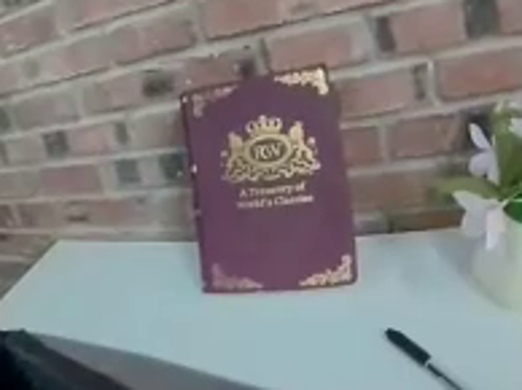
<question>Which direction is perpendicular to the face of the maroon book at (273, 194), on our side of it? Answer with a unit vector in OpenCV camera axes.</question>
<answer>(-0.03, 0.03, -1.00)</answer>
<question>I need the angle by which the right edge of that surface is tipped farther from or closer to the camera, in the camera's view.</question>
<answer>0°.</answer>
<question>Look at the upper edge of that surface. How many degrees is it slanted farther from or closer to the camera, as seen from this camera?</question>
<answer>2° closer to the camera.</answer>
